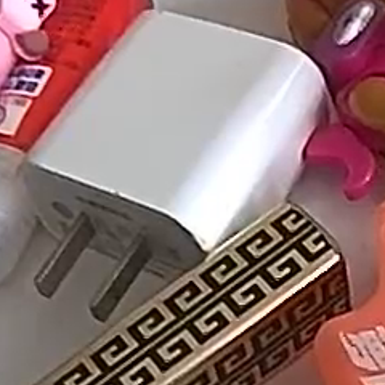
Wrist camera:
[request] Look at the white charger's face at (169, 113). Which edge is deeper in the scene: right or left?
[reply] Left.
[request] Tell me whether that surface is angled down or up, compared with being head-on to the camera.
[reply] Up.
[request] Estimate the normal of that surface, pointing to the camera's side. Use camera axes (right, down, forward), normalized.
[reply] (-0.17, -0.57, -0.80)
